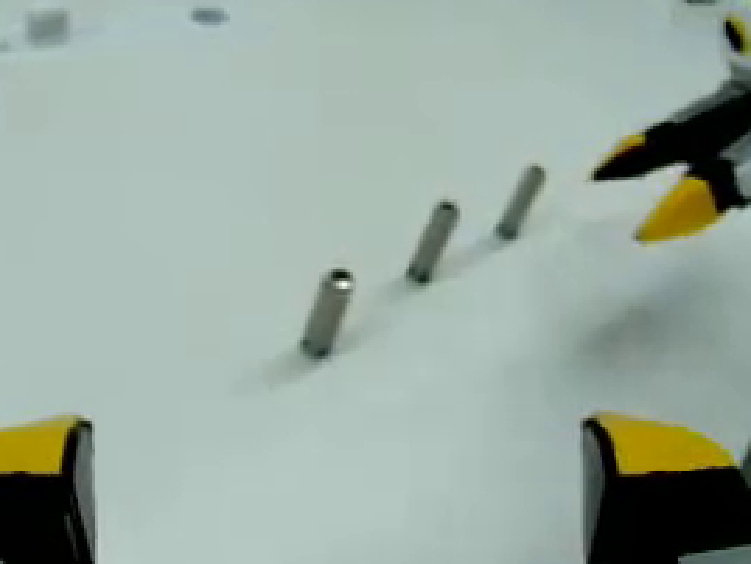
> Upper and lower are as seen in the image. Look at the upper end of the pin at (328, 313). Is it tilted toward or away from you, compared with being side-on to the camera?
toward me
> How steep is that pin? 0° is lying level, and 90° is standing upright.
87°
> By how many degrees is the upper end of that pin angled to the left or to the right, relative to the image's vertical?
19° to the right
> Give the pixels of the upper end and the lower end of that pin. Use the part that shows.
(343, 269) and (312, 356)
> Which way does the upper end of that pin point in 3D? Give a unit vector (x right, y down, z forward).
(0.27, -0.68, -0.68)
